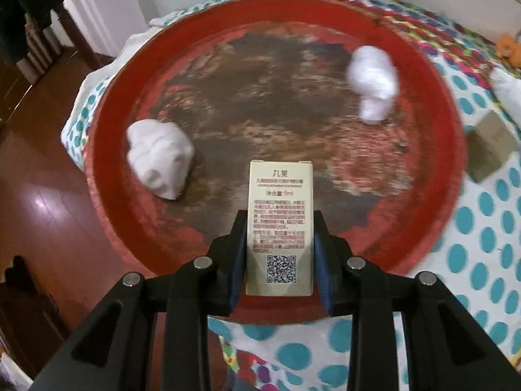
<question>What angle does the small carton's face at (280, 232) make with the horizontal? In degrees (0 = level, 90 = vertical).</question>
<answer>8 degrees</answer>
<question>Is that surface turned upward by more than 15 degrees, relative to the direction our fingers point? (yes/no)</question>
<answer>yes</answer>
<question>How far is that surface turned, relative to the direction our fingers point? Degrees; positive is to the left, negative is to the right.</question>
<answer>-1</answer>
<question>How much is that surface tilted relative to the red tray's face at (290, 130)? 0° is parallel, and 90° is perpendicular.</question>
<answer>8 degrees</answer>
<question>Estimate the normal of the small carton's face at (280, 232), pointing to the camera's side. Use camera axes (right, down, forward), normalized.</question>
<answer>x=-0.04, y=-0.19, z=-0.98</answer>
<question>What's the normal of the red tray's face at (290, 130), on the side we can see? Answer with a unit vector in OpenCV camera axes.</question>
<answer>x=-0.11, y=-0.31, z=-0.95</answer>
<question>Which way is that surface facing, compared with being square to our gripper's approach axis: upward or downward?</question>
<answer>up</answer>
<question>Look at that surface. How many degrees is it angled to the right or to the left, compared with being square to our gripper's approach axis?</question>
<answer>left by 4 degrees</answer>
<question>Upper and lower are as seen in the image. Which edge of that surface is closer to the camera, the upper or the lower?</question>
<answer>lower</answer>
